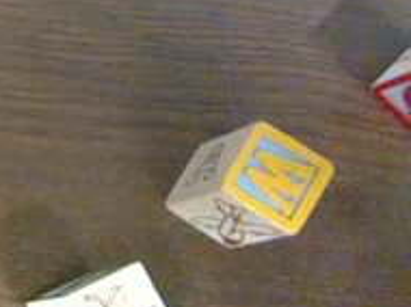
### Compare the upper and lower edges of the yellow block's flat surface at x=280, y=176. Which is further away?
The upper edge.

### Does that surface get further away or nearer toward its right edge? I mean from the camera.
Further away.

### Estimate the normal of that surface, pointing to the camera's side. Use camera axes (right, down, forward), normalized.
[0.54, -0.26, -0.80]

